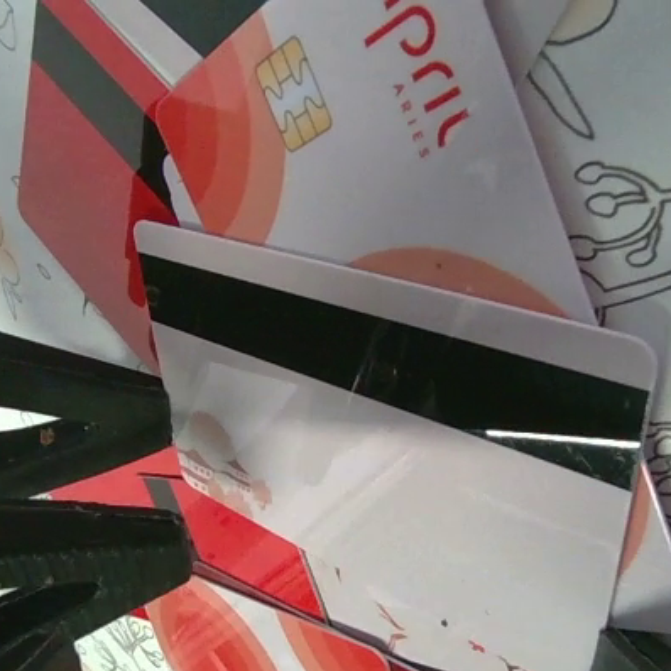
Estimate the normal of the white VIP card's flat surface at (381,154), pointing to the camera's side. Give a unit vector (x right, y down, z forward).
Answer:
x=-0.63, y=0.32, z=-0.71
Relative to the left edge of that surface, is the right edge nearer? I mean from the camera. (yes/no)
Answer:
yes
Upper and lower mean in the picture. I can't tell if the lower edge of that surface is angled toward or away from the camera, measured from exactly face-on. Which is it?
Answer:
away
